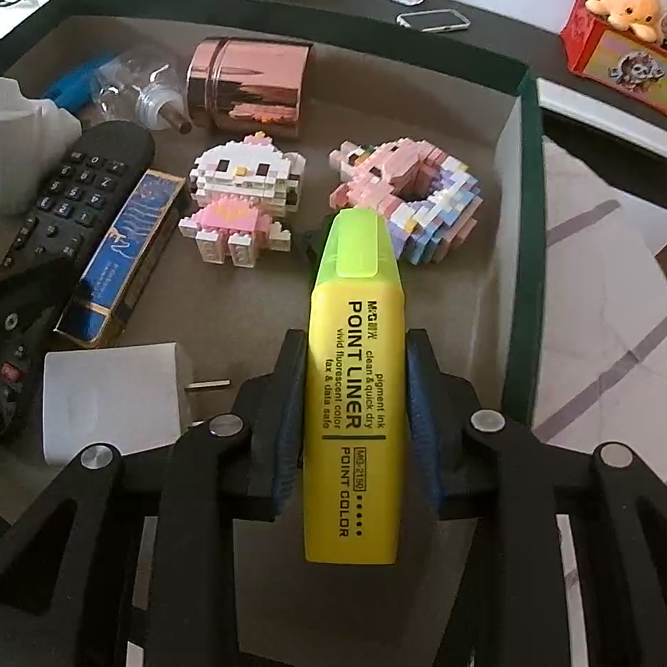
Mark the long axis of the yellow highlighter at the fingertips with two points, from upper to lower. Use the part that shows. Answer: x=361, y=208 and x=347, y=563
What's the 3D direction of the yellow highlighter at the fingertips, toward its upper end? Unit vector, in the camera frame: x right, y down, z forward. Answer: x=0.06, y=-0.95, z=0.30
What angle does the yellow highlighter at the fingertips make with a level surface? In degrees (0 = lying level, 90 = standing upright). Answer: 3 deg
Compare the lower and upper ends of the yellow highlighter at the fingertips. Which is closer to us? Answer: Lower
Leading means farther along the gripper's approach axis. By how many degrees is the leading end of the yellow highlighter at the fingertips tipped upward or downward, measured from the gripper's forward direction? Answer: 44 deg up
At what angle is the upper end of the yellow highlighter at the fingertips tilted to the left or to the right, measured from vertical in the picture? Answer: 2 deg right
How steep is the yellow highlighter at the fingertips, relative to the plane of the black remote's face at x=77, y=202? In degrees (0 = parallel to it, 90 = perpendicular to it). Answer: 1 deg
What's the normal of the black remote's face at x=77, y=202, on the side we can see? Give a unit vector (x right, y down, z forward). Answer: x=0.07, y=-0.32, z=-0.95
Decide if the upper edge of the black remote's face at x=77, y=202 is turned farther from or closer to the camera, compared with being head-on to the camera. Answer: Farther
